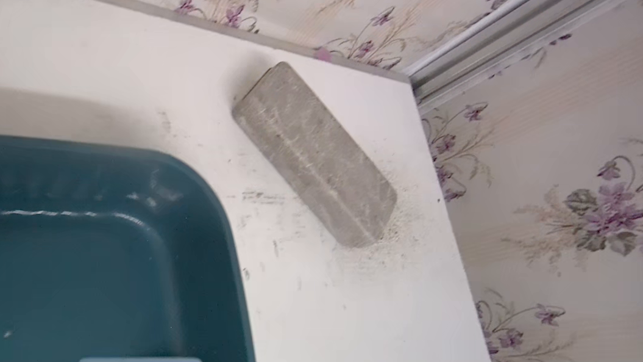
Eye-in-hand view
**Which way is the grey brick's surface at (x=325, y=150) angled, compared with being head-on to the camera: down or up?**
up

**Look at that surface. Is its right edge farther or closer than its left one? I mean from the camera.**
farther

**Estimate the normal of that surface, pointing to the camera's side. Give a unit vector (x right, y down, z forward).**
x=0.70, y=-0.34, z=-0.63

